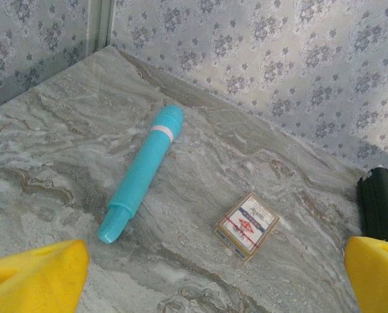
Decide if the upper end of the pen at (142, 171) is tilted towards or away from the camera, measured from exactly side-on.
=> Away
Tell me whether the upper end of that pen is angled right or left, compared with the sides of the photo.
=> Right
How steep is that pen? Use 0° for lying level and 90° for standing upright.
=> 5 degrees
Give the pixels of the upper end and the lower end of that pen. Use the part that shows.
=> (178, 107) and (104, 242)
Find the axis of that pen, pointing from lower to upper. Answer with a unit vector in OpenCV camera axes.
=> [0.27, -0.69, 0.67]
